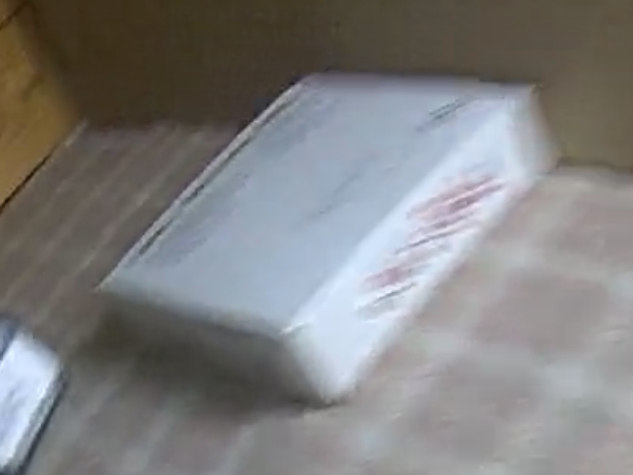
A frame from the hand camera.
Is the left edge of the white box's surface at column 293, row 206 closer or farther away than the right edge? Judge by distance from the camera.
Farther away
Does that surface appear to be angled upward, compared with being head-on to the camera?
Yep
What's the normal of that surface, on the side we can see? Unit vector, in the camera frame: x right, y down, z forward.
x=-0.47, y=-0.70, z=-0.54
